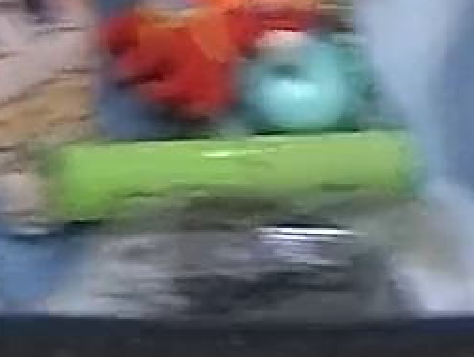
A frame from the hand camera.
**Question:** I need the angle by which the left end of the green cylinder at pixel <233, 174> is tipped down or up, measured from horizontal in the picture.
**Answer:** down by 3°

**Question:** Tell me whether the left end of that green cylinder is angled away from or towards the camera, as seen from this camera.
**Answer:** towards the camera

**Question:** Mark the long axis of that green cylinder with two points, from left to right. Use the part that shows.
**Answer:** <45, 182> and <420, 160>

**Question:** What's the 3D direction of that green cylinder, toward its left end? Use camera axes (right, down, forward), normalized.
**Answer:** x=-0.95, y=0.06, z=-0.32

